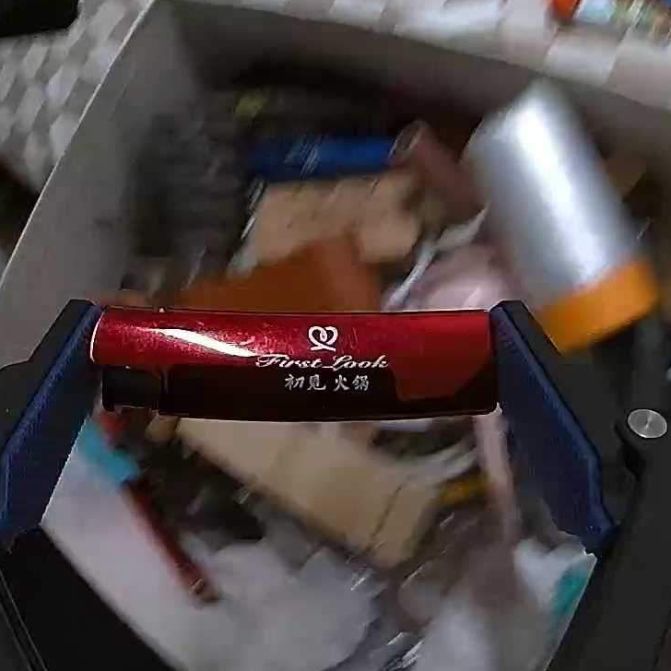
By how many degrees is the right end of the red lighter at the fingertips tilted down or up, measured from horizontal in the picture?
1° down

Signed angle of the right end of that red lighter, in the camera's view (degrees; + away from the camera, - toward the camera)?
6

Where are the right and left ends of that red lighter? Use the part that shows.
(498, 364) and (87, 356)

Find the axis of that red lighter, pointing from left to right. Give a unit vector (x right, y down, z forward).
x=0.99, y=0.01, z=0.16

